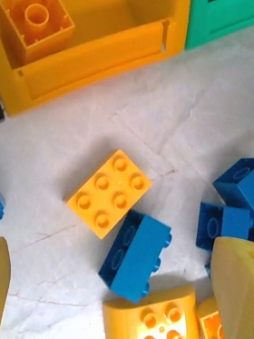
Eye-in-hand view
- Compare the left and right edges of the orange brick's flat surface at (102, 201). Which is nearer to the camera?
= left
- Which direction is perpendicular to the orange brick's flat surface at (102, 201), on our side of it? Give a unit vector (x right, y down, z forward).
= [0.29, 0.01, -0.96]
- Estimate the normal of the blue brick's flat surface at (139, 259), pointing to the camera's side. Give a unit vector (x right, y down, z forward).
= [0.29, 0.00, -0.96]
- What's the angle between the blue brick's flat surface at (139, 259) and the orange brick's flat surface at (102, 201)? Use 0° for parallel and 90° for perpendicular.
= 0°
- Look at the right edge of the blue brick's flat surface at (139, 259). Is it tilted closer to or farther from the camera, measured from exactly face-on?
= farther
